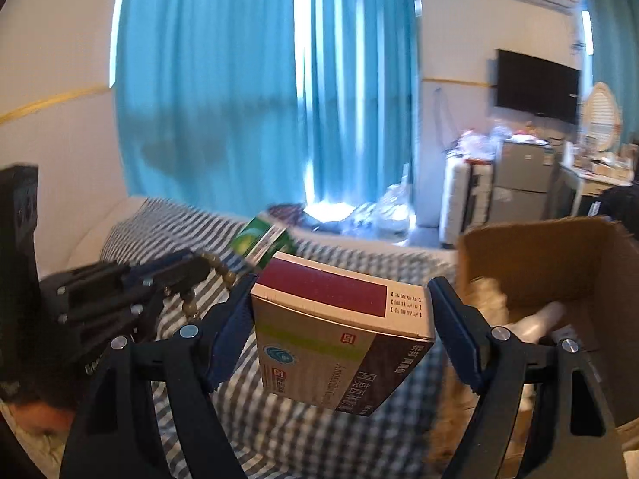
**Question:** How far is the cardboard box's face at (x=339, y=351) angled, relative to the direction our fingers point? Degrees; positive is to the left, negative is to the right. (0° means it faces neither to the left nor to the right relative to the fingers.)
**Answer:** 8

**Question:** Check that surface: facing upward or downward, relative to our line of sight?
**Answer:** Downward

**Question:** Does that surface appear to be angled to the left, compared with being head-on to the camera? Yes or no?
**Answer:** Yes

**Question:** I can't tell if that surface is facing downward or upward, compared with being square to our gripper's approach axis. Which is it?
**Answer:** Downward

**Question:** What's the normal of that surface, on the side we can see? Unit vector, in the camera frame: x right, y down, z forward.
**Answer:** [-0.22, 0.54, -0.81]

